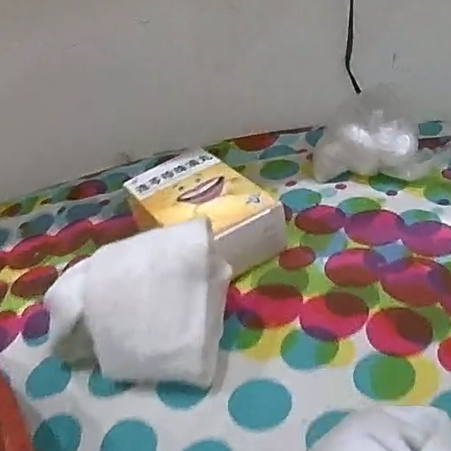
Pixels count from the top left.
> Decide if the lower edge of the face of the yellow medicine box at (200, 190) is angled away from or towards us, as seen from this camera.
Towards us
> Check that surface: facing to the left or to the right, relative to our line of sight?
To the left
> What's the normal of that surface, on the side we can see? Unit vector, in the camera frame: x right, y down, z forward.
(-0.19, -0.79, -0.58)
